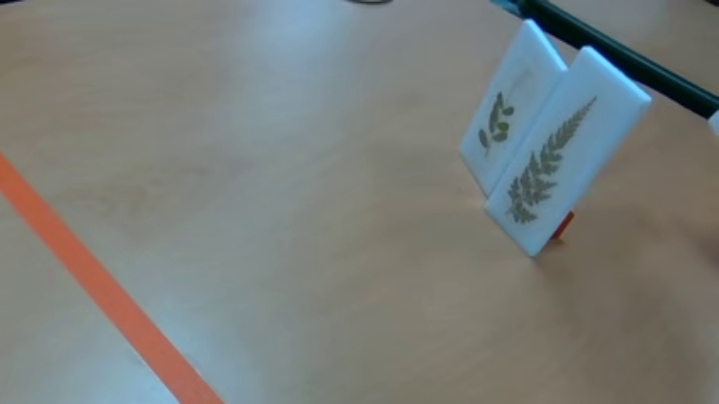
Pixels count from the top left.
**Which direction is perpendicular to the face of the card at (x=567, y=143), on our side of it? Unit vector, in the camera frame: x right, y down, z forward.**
x=-0.83, y=0.00, z=-0.55

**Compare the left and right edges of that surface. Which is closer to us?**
right

